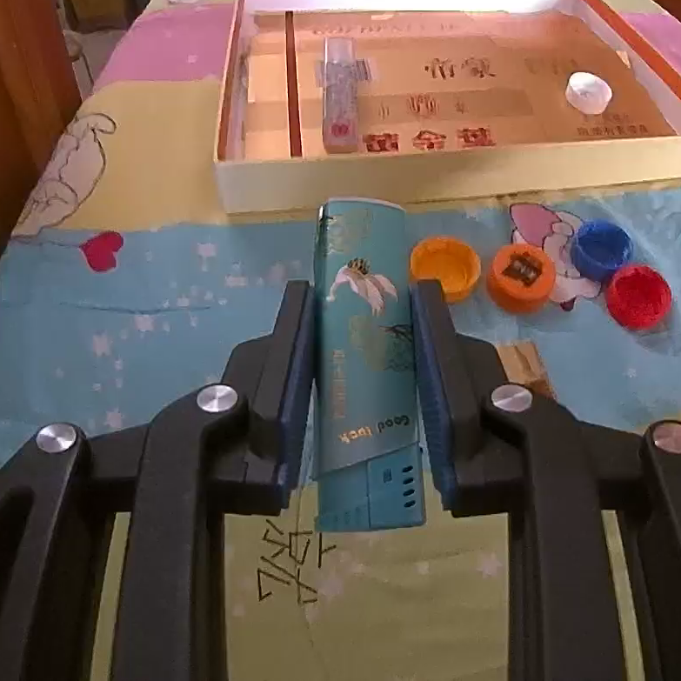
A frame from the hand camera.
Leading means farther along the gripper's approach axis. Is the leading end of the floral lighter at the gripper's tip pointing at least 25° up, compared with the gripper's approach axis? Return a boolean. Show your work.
Ends: upper (x=361, y=198); lower (x=371, y=530)
Axis, lower to upper (right, down, forward): x=-0.01, y=-0.97, z=0.22
Fingers: x=0.03, y=-0.57, z=0.82
Result: true
